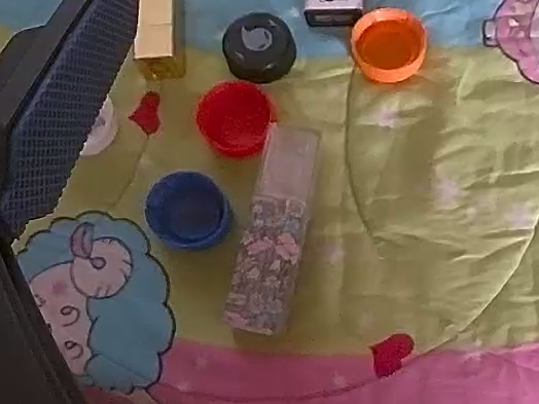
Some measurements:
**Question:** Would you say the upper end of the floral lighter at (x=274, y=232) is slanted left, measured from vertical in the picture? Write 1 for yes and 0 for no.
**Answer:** 0

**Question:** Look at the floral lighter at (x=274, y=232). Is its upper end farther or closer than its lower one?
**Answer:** farther

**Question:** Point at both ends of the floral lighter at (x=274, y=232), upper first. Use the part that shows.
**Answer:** (x=296, y=127) and (x=253, y=335)

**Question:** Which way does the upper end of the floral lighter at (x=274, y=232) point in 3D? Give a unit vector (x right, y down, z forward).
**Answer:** (0.20, -0.94, 0.26)

